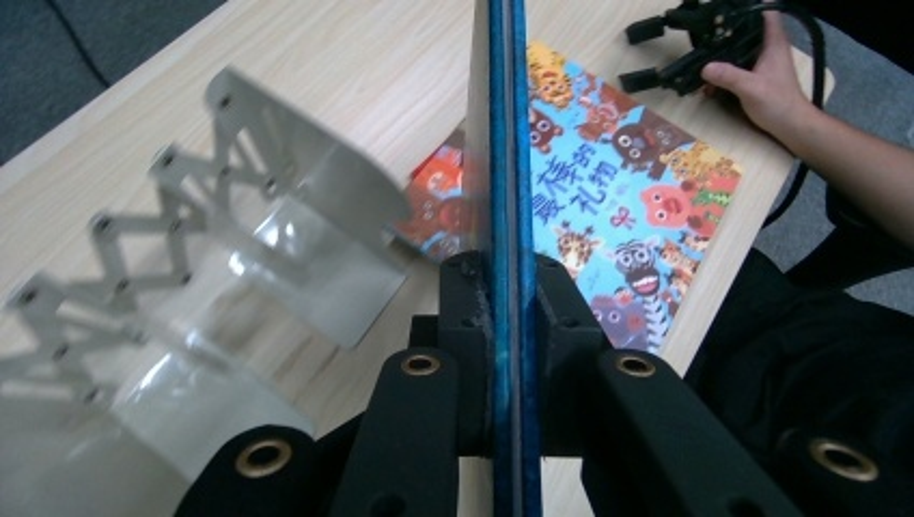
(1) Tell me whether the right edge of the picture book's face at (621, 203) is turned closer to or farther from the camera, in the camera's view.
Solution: Farther.
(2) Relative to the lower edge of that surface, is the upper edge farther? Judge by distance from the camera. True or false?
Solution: True.
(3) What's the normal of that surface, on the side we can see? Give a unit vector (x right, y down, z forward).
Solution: [0.11, -0.34, -0.93]
